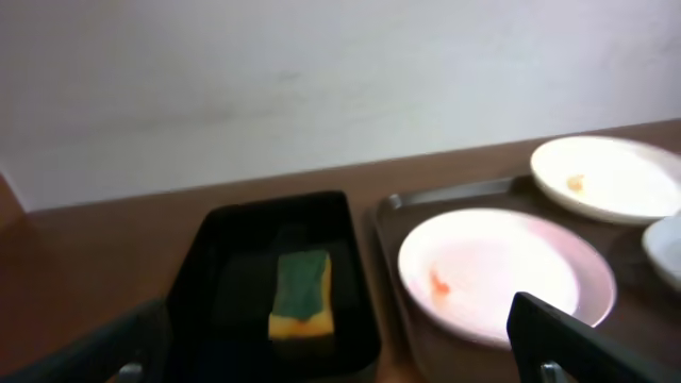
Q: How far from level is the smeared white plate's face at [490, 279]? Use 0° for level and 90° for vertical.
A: 2°
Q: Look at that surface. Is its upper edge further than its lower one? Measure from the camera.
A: yes
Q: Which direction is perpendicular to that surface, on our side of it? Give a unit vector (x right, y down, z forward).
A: x=-0.12, y=-0.86, z=-0.50
